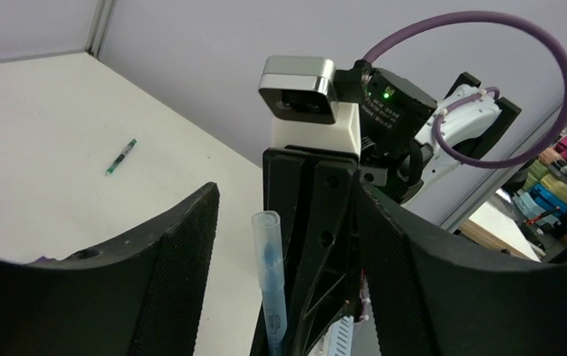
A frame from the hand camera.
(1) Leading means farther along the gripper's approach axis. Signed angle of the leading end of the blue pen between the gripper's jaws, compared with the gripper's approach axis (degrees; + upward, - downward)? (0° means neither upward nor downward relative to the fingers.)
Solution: 64
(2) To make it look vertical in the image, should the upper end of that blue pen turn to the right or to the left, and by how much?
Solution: Turn it right by 4°.
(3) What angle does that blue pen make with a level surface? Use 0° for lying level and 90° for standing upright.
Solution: 58°.
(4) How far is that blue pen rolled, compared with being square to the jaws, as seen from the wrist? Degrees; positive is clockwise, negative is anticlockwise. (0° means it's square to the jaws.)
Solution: -2
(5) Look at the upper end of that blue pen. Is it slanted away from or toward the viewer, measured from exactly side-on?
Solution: Toward.
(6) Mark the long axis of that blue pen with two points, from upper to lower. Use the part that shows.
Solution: column 267, row 211 and column 278, row 355
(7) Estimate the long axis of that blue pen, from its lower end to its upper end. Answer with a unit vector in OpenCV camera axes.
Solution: [-0.04, -0.87, -0.50]
